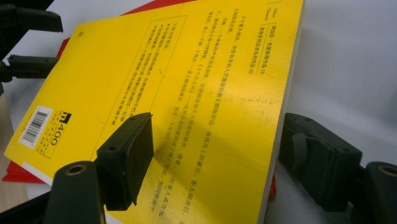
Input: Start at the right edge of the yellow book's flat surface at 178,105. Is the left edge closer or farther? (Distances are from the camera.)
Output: Farther.
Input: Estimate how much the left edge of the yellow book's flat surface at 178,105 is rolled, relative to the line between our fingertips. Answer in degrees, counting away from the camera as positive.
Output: 26
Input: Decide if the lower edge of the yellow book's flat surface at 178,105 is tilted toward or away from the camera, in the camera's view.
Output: Toward.
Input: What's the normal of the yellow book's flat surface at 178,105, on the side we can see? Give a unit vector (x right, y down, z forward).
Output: (-0.43, -0.34, -0.83)
